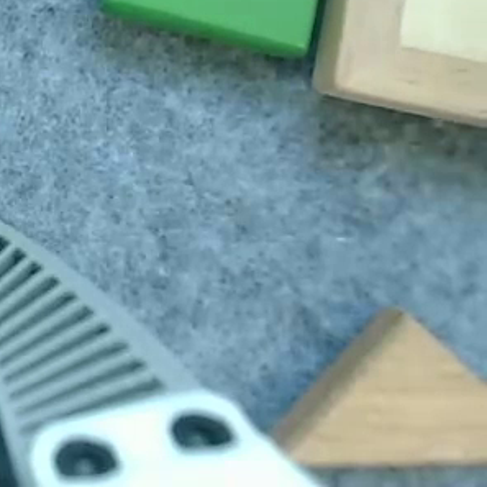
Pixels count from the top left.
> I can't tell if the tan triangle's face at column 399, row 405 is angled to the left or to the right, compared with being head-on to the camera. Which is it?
Right
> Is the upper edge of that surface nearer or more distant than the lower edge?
Nearer
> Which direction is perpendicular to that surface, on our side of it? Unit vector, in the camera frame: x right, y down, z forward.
(0.33, 0.08, -0.94)
